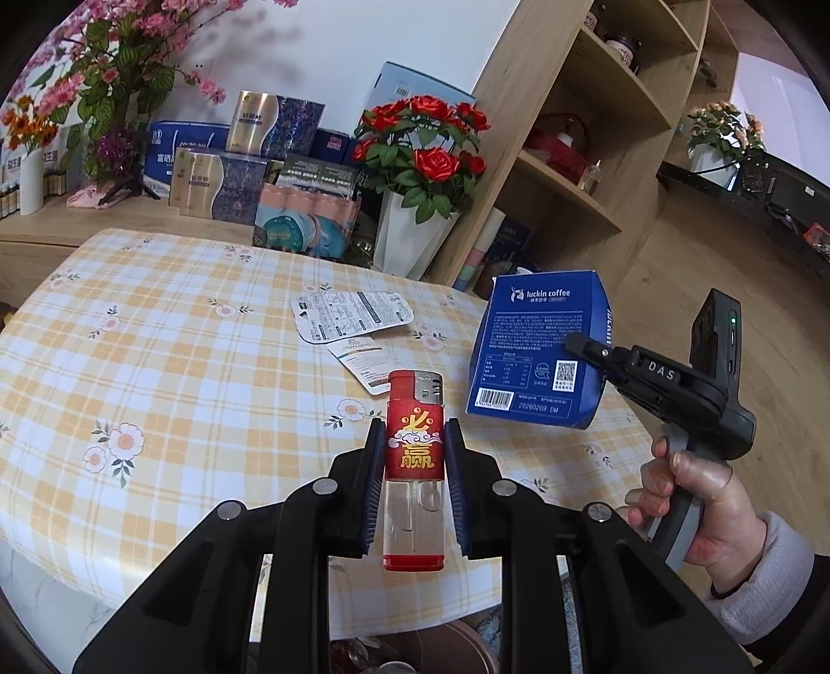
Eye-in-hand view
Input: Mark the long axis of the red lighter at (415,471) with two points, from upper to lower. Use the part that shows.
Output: (413,370) and (416,571)
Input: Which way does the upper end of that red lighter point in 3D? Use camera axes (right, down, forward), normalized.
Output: [-0.02, -0.84, 0.54]
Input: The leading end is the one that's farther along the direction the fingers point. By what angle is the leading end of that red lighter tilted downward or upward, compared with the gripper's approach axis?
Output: 43° upward
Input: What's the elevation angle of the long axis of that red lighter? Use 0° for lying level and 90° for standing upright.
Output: 21°
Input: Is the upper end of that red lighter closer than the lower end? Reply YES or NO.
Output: NO
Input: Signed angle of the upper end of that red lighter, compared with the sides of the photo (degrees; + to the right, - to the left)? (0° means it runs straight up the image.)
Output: -1
